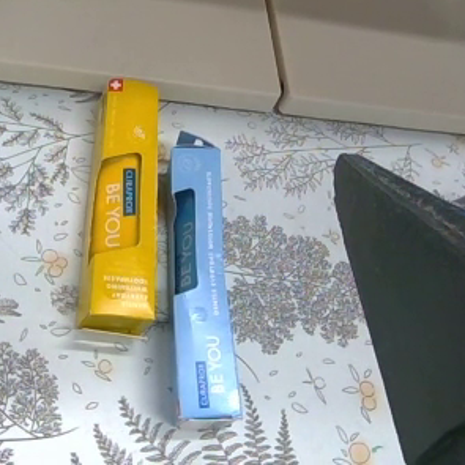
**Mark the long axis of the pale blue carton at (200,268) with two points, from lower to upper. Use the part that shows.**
(209,419) and (192,132)

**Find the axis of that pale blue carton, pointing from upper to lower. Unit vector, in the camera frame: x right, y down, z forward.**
(0.08, 0.92, -0.38)

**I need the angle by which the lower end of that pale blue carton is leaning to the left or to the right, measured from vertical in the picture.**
3° to the right

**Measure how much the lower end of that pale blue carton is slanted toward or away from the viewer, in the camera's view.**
20° toward the viewer

